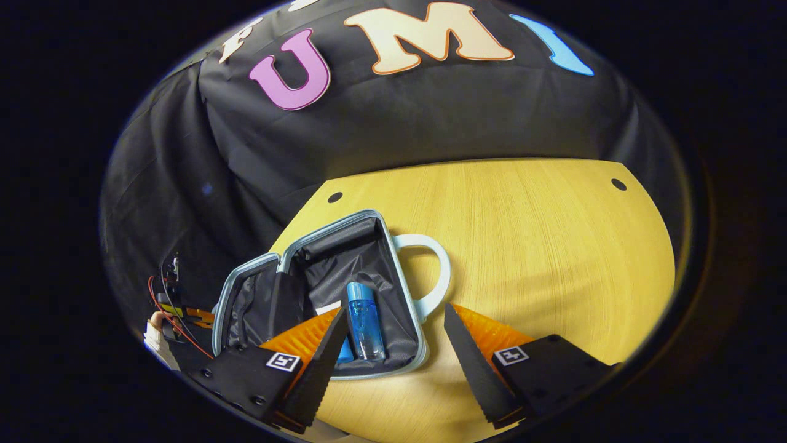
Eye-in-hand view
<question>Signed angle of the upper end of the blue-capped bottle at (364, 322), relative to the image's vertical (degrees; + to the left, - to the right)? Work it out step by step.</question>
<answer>Ends: upper (358, 282); lower (372, 360)
Result: 10</answer>
